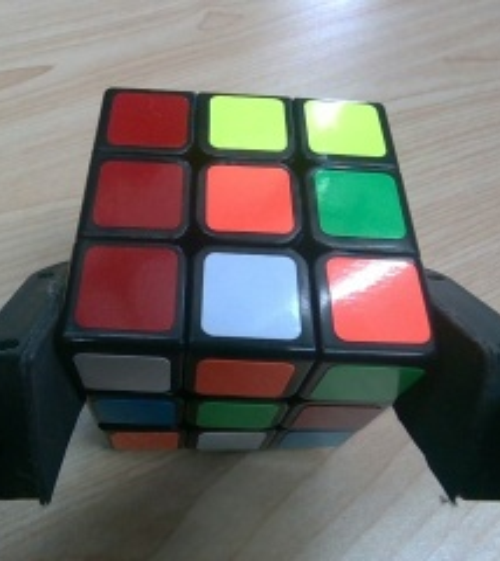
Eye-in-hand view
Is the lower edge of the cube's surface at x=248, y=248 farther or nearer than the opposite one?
nearer

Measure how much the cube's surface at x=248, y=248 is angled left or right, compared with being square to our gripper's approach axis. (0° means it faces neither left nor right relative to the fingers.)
3° right

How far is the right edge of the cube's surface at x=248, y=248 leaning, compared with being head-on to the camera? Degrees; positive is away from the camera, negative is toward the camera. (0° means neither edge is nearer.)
9

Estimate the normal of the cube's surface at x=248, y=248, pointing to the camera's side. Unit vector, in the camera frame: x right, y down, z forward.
(0.15, -0.45, -0.88)

